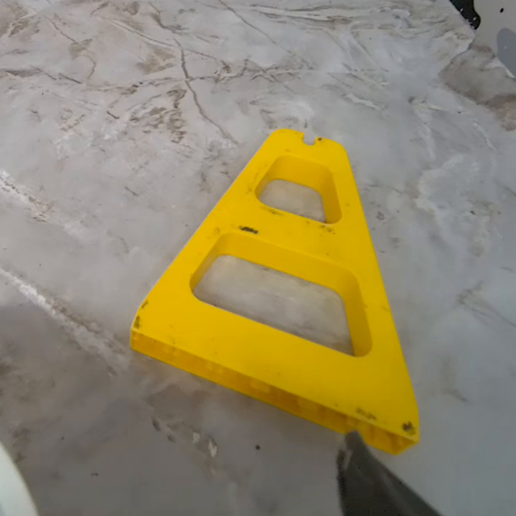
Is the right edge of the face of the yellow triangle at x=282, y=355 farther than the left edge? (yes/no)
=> yes
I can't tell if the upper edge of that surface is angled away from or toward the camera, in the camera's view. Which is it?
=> away
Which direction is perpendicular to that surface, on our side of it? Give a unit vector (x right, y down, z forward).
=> [0.22, -0.56, -0.80]
